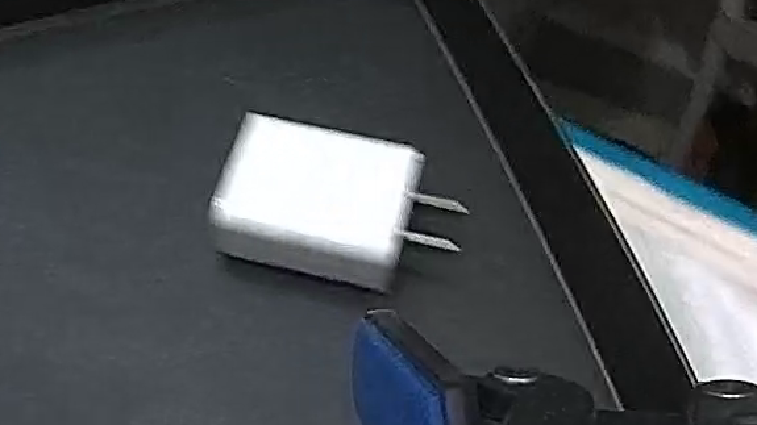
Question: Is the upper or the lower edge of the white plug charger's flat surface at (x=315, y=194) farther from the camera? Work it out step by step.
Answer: Normal (right, down, forward): [0.05, -0.54, -0.84]
Result: The upper edge

